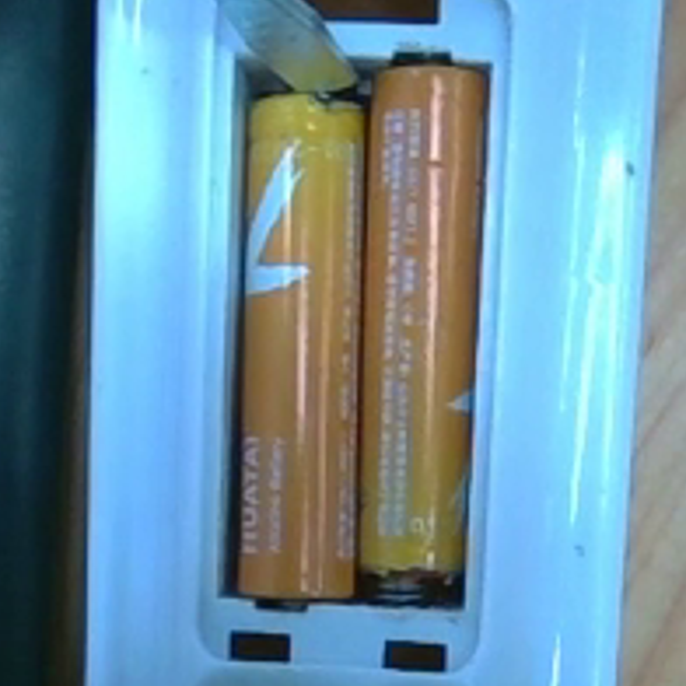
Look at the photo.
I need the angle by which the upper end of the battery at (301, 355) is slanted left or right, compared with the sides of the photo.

Right by 2 degrees

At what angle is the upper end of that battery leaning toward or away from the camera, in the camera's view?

Away by 4 degrees

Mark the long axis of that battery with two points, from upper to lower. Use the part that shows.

(309, 96) and (294, 601)

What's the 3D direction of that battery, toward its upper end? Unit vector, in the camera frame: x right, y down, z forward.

(0.03, -1.00, 0.08)

